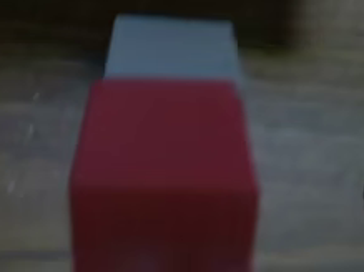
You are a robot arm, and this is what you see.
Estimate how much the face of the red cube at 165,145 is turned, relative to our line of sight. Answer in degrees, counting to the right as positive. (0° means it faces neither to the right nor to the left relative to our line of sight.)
2
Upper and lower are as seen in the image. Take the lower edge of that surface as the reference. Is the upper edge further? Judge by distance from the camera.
Yes
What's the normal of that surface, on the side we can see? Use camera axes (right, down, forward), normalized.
[0.03, -0.78, -0.63]
